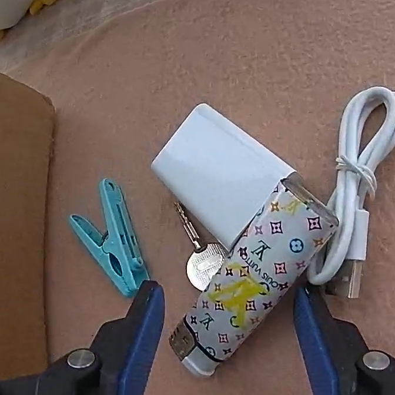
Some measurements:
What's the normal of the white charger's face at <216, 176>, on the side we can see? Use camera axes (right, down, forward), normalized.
[-0.46, -0.18, -0.87]
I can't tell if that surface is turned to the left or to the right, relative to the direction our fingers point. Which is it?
To the left.
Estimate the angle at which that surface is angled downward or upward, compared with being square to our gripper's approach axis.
Upward by 26°.
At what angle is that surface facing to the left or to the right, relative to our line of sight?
To the left by 25°.
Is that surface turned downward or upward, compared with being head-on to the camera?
Upward.
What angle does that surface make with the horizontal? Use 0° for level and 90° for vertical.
0°.
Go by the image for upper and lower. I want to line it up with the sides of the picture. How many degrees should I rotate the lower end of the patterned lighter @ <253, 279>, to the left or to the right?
Turn it to the right by 36°.
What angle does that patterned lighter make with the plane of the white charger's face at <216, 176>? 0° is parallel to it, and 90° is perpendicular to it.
16°.
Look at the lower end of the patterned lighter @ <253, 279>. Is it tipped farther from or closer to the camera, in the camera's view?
Farther from the camera.
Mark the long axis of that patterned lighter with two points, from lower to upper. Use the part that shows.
<185, 367> and <317, 187>
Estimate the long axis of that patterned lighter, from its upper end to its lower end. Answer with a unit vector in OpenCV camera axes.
[-0.46, 0.80, 0.38]
